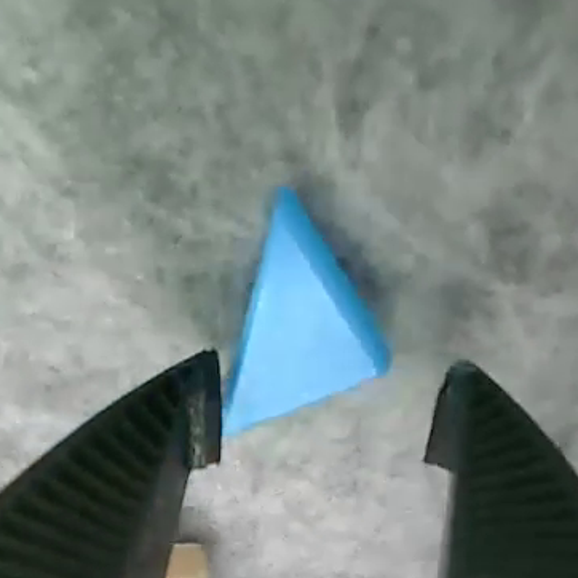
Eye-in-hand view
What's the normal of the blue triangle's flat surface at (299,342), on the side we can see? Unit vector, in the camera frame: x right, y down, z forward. x=-0.04, y=0.52, z=-0.86
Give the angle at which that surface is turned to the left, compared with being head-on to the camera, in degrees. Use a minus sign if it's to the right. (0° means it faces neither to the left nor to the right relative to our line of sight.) 2
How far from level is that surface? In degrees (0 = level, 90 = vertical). 4°
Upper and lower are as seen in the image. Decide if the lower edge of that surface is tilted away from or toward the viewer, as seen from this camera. Away from the viewer
